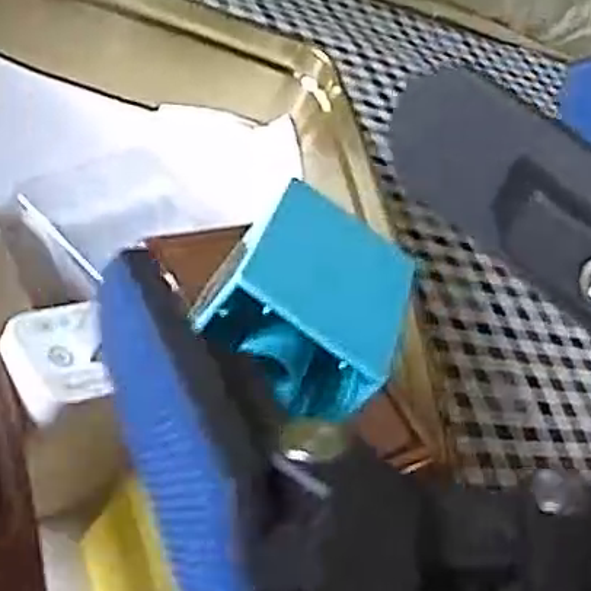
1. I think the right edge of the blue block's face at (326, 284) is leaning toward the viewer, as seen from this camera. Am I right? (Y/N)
N
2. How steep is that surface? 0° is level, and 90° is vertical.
4 degrees
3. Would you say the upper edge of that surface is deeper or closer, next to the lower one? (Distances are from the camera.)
Deeper
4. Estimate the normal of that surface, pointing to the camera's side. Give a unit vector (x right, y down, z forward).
[0.52, -0.64, -0.56]
